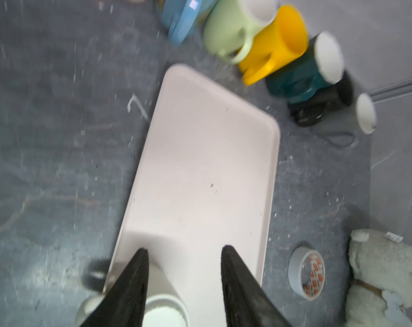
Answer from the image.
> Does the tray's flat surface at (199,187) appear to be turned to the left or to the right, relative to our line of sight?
to the right
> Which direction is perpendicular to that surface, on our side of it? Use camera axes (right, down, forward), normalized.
[0.54, -0.06, -0.84]
